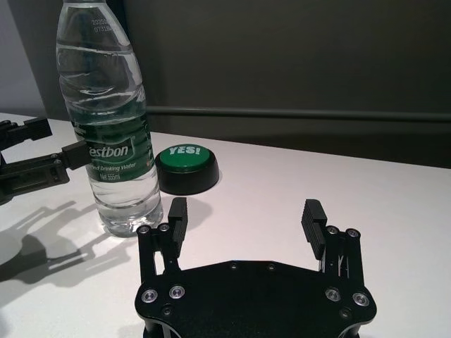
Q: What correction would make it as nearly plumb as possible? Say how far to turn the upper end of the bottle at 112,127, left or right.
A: 0°
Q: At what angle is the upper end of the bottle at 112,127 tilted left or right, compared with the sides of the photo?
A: left by 13°
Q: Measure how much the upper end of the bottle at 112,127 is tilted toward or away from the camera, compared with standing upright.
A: away from the camera by 1°
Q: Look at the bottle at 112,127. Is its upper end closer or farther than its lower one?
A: closer
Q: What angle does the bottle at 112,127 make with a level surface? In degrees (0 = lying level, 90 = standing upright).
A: 89°
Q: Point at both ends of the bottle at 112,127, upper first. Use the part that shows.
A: 83,0 and 136,234
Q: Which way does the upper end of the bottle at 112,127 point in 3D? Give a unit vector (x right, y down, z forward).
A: [-0.01, -0.87, -0.50]
